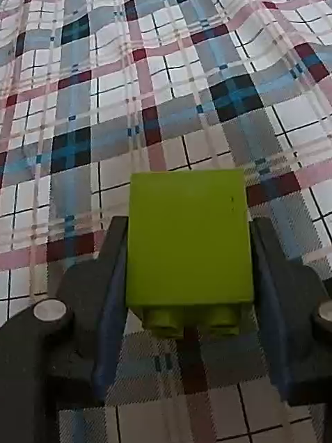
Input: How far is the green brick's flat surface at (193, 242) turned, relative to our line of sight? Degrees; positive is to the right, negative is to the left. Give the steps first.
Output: Normal (right, down, forward): [-0.10, -0.34, -0.93]
Result: -3
